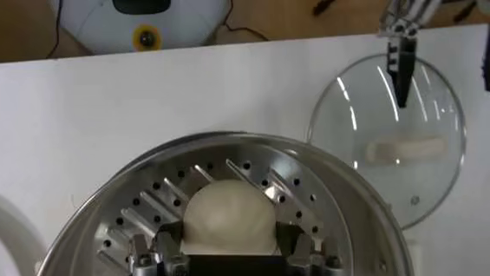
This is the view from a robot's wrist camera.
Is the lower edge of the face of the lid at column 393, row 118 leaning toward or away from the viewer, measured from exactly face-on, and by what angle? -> toward by 4 degrees
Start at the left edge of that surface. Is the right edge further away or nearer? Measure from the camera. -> further away
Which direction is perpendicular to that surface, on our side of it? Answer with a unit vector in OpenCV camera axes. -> x=0.27, y=-0.01, z=-0.96
